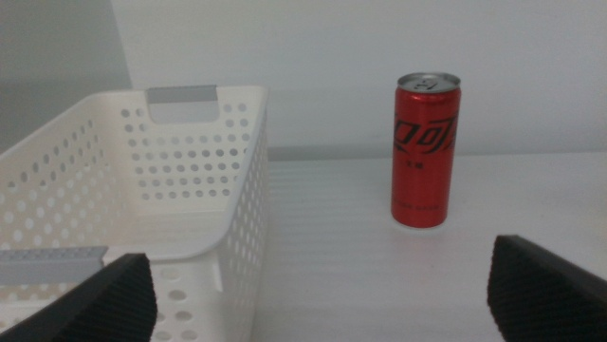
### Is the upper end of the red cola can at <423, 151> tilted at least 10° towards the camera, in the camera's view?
Yes

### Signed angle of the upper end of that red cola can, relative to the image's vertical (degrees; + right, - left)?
4

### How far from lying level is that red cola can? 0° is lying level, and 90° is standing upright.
89°

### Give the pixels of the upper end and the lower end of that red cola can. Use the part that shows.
<429, 72> and <418, 227>

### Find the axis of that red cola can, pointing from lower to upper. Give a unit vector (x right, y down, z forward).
x=-0.08, y=-0.86, z=-0.50

